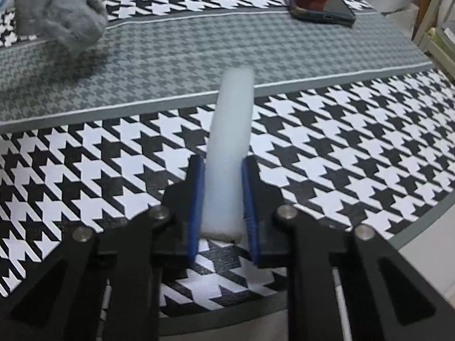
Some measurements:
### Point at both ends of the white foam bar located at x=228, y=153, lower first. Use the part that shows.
x=216, y=239 and x=239, y=66

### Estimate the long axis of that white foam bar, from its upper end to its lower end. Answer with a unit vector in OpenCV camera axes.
(-0.11, 0.85, -0.51)

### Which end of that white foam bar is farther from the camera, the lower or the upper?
the upper end

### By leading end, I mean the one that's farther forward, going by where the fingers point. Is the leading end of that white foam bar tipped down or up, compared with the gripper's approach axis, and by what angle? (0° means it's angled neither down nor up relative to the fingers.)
up by 28 degrees

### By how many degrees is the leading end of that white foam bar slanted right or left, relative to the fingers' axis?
right by 8 degrees

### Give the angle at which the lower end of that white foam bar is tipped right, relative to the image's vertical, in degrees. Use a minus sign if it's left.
-8

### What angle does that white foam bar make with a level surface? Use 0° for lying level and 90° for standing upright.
3 degrees

